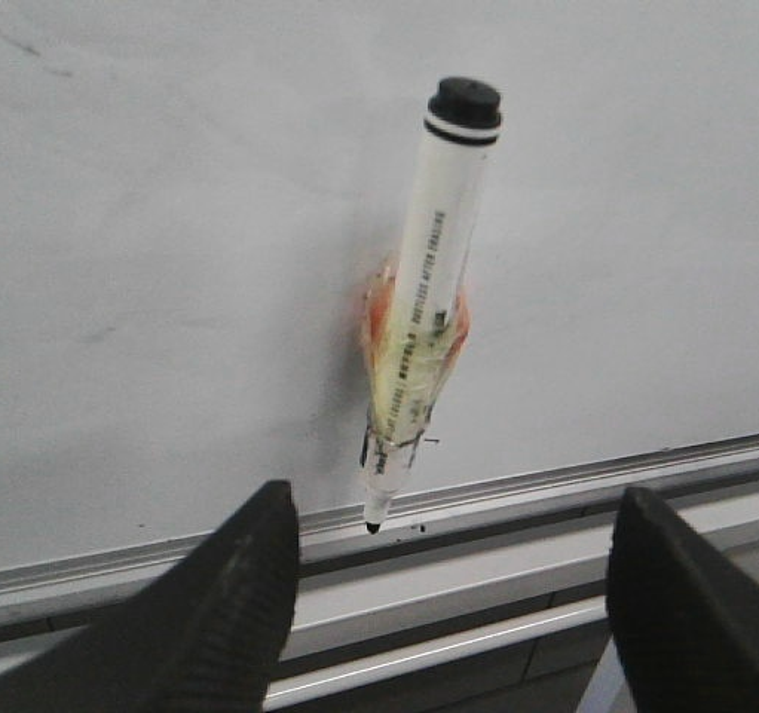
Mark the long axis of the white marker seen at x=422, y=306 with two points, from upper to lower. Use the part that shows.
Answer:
x=469, y=79 and x=374, y=531
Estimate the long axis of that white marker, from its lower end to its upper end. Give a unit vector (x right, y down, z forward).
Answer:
x=0.13, y=-0.74, z=-0.66
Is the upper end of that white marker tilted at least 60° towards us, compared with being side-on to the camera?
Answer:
No.
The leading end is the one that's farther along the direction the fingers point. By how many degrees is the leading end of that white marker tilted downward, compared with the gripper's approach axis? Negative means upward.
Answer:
72
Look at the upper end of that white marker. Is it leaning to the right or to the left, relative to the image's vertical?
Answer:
Right.
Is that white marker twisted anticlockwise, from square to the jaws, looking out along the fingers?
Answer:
No.
